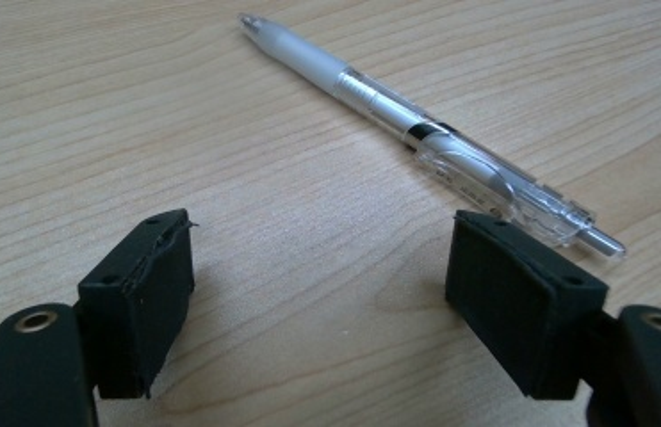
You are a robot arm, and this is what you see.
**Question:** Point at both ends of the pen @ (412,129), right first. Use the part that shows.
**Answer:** (613,263) and (239,15)

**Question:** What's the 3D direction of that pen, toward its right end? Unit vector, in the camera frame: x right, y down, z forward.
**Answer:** [0.75, 0.62, -0.25]

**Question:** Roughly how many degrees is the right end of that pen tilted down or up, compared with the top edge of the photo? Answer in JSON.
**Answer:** {"direction": "down", "degrees": 34}

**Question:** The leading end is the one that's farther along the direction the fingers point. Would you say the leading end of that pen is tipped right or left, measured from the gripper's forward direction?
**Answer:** Left

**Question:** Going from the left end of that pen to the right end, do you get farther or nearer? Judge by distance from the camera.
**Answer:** Nearer

